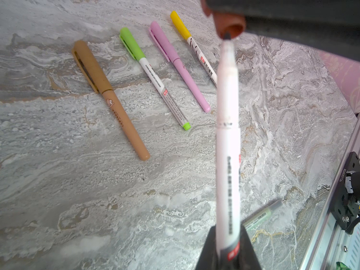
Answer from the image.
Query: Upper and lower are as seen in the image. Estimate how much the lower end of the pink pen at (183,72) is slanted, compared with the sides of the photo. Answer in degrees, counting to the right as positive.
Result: 34
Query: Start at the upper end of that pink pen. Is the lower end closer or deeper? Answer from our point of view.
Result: closer
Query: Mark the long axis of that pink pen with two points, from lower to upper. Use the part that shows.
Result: (209,111) and (150,23)
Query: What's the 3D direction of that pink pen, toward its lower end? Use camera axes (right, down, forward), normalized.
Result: (0.58, 0.81, -0.11)
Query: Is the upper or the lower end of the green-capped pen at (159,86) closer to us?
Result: the lower end
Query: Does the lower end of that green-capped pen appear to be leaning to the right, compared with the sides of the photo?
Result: yes
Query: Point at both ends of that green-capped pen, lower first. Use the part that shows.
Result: (188,129) and (120,29)
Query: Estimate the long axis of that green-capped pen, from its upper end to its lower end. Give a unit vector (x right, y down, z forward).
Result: (0.57, 0.81, -0.13)
